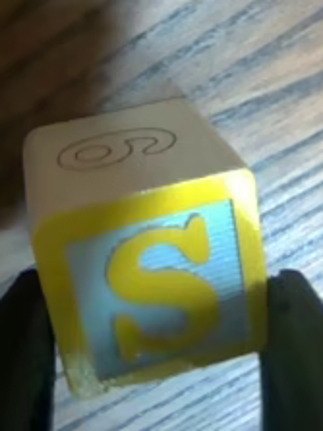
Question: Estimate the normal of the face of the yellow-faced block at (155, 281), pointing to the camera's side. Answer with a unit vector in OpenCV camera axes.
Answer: (0.16, 0.43, -0.89)

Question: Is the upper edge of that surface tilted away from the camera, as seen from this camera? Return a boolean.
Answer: false

